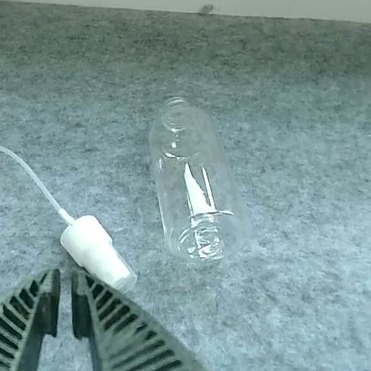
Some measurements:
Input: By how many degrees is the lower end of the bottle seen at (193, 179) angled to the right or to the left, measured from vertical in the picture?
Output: 13 degrees to the right.
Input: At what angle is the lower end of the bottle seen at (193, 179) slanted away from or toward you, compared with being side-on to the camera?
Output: 44 degrees toward me.
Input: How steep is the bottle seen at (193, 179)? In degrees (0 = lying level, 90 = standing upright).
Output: 0 degrees.
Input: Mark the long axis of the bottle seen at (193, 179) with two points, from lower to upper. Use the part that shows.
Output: (211, 261) and (174, 97)
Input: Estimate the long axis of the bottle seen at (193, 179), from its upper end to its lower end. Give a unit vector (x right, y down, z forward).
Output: (0.15, 0.74, -0.66)
